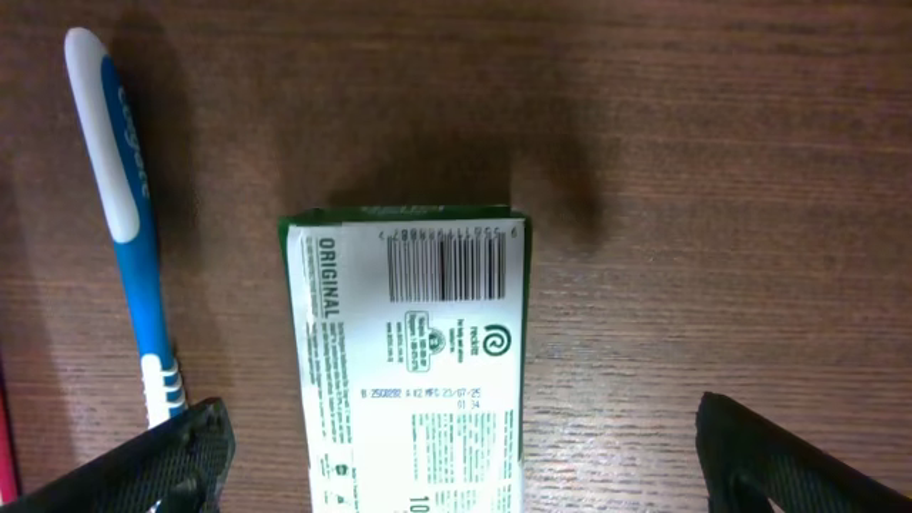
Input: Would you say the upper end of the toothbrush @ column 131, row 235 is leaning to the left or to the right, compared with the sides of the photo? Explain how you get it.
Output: Ends: upper column 88, row 29; lower column 171, row 421
Result: Left.
